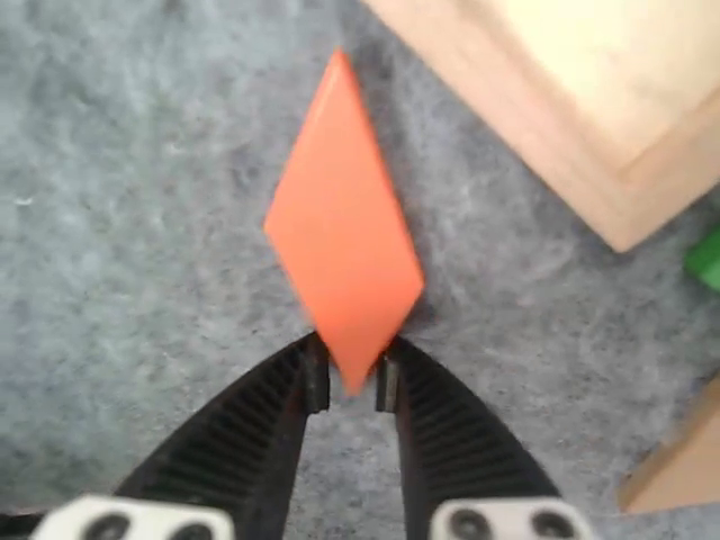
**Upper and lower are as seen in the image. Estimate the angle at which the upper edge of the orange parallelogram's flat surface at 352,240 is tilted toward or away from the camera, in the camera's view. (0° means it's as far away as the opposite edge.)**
Toward the camera by 27°

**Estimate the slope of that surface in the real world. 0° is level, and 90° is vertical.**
3°

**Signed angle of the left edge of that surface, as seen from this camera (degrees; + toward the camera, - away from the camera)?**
-6

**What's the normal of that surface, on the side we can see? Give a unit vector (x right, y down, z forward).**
[-0.09, 0.50, -0.86]

